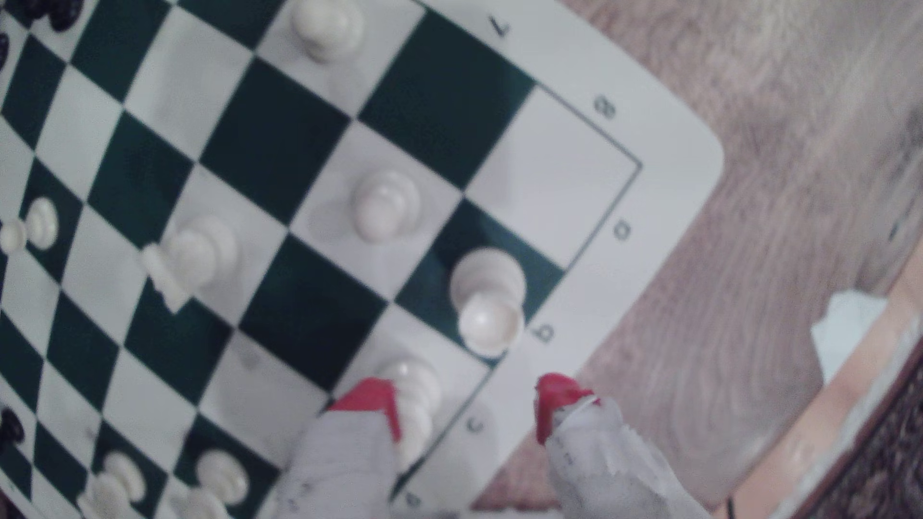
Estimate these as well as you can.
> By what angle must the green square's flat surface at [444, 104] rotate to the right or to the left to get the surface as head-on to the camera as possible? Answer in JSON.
{"turn": "right", "degrees": 2}
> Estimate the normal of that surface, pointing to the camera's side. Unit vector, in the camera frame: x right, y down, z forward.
(-0.01, 0.29, -0.96)
